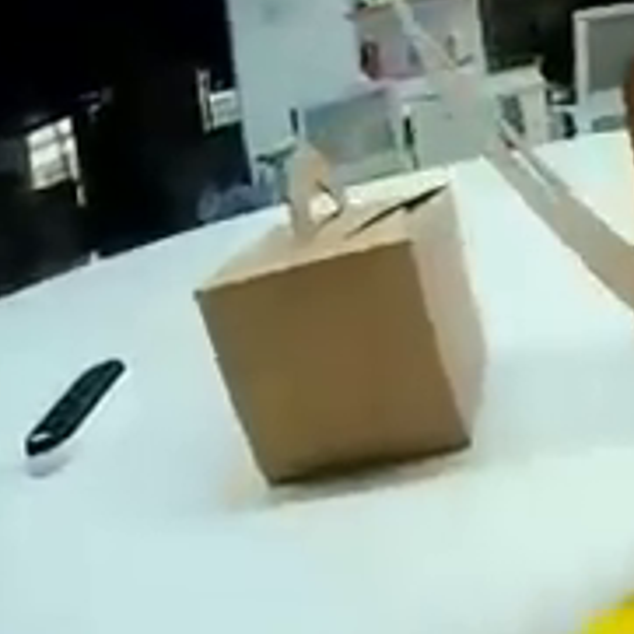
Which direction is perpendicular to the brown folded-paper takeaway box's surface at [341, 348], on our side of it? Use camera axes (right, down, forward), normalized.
x=-0.28, y=0.35, z=-0.89
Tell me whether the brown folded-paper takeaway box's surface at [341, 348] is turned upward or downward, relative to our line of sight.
downward
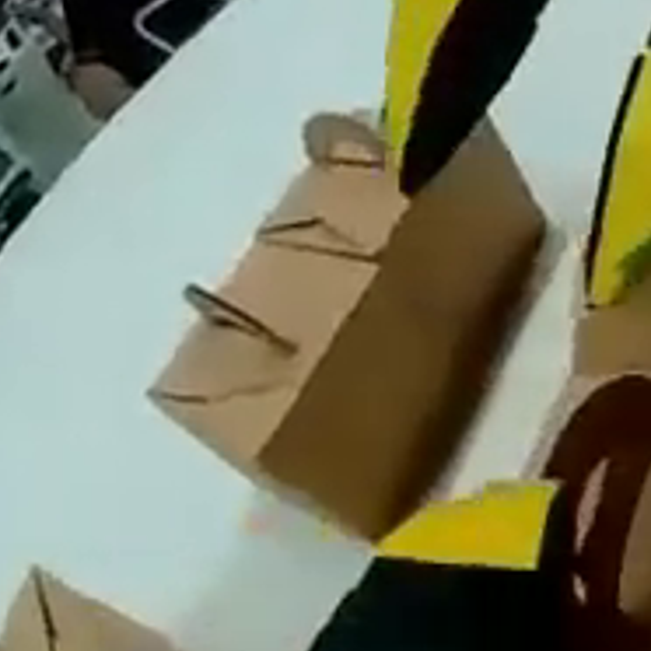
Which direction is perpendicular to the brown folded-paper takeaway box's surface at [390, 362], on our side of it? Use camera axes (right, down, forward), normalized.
x=0.63, y=0.13, z=-0.77
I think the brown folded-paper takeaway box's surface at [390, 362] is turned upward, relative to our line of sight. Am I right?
no
